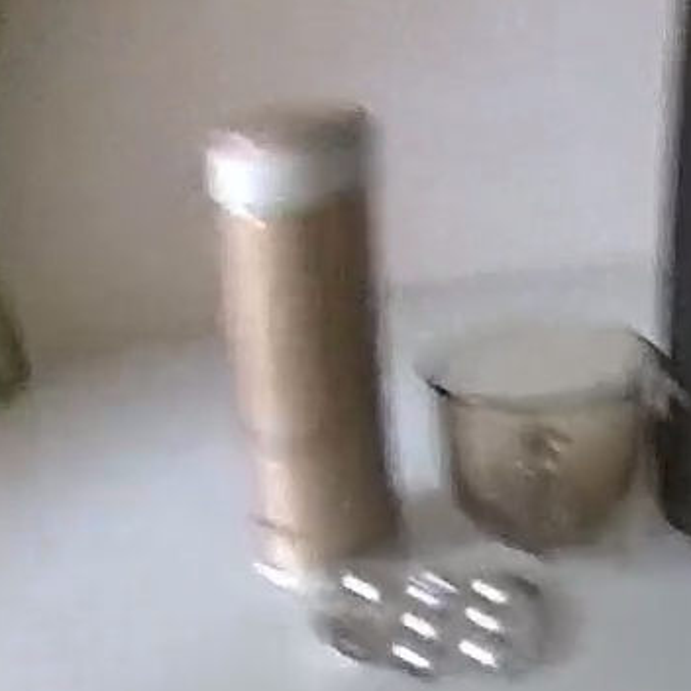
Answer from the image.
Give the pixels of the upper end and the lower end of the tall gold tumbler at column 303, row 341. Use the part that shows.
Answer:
column 286, row 109 and column 335, row 572
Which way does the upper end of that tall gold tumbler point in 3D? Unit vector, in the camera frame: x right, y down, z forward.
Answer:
x=-0.13, y=-0.94, z=-0.31
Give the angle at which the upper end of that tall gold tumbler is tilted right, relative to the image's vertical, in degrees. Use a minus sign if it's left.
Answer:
-6
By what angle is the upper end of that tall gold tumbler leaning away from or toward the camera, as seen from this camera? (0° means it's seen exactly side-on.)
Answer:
18 degrees toward the camera
